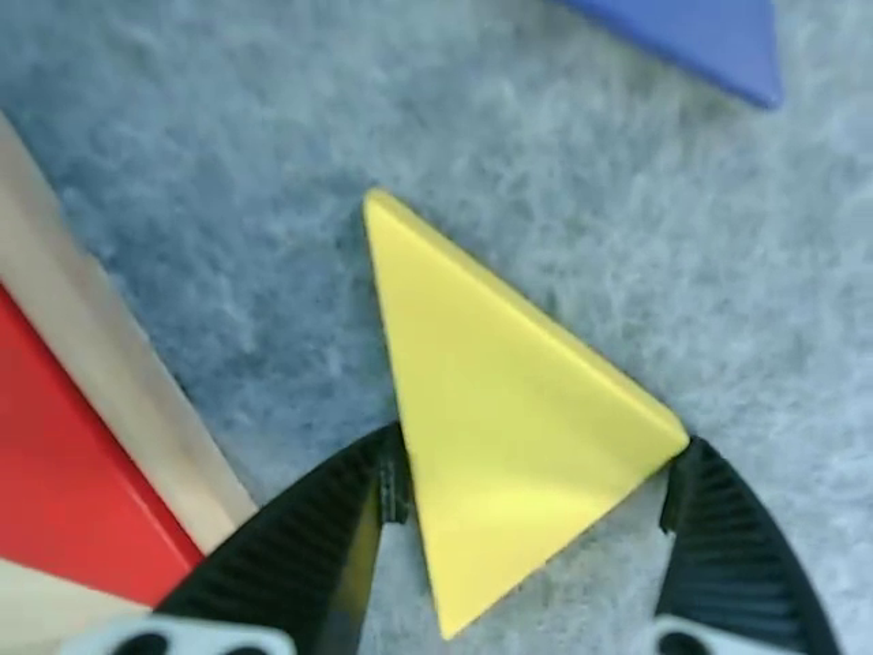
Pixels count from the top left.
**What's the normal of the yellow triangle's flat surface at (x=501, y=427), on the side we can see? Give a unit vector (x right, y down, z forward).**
(-0.09, 0.46, -0.88)

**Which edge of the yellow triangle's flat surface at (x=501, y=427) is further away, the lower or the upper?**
Lower

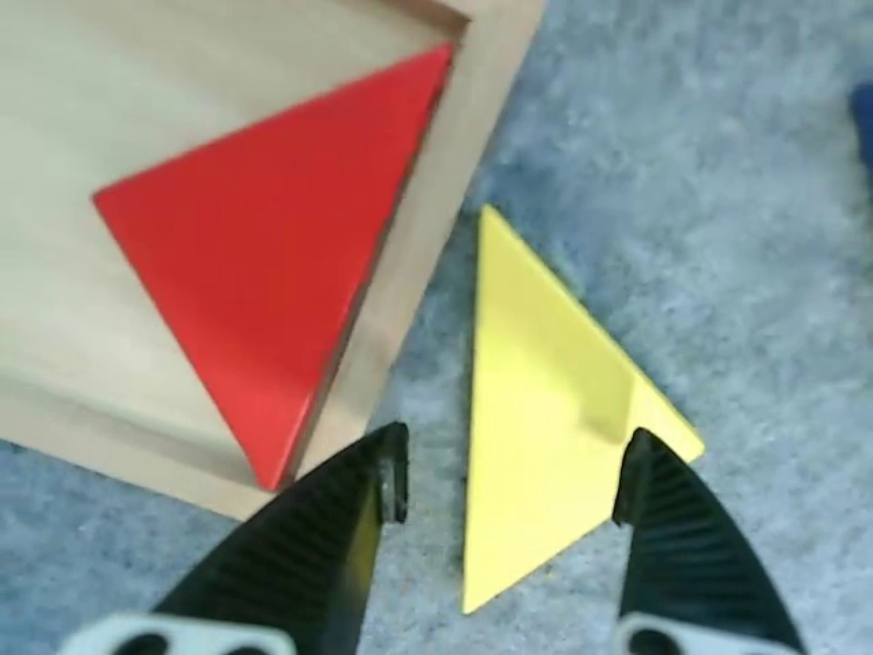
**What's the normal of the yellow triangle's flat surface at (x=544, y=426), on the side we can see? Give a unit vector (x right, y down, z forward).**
(-0.03, 0.38, -0.92)

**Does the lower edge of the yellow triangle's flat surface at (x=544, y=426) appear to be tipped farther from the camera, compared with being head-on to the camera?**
Yes

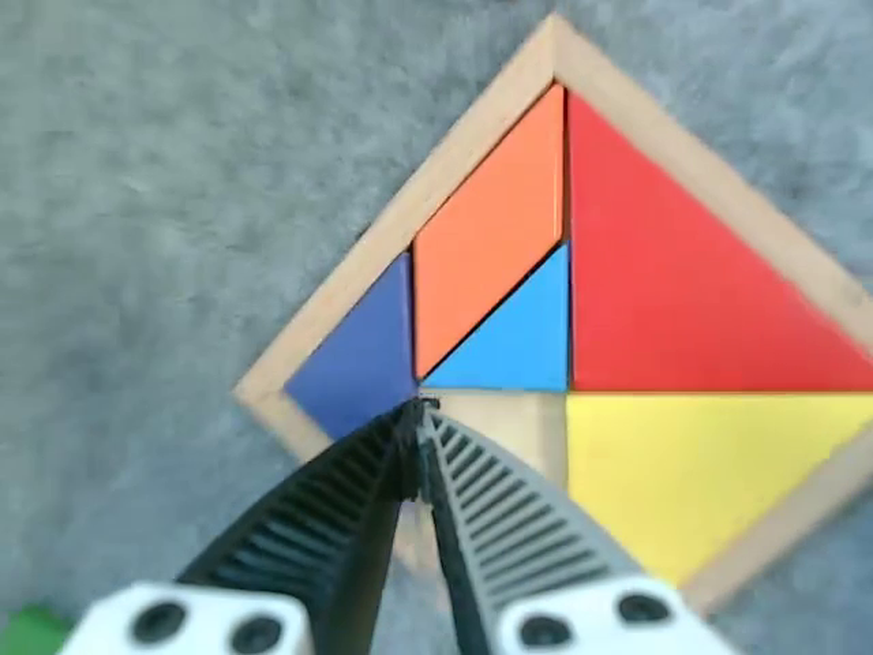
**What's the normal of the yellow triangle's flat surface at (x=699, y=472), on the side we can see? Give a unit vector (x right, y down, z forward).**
(-0.20, 0.13, -0.97)

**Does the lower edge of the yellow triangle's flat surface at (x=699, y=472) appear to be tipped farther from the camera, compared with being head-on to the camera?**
Yes

